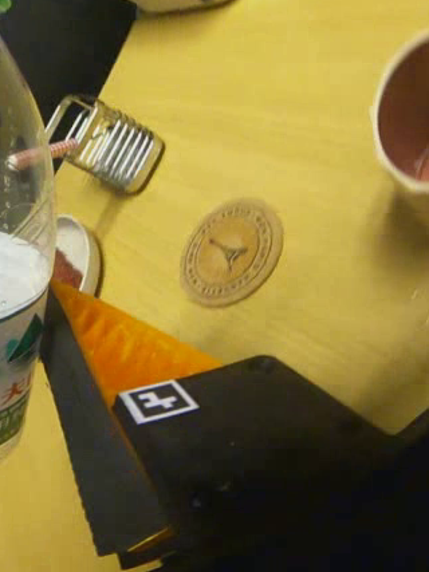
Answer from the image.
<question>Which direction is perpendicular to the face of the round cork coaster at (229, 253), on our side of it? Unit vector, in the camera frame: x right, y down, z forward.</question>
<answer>[-0.54, -0.30, -0.79]</answer>
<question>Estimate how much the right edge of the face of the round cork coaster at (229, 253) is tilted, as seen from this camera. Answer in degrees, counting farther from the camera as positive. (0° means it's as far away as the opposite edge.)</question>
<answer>-34</answer>
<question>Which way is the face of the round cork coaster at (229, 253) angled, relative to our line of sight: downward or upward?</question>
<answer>upward</answer>
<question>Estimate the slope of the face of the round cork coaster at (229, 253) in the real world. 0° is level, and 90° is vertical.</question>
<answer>1°</answer>
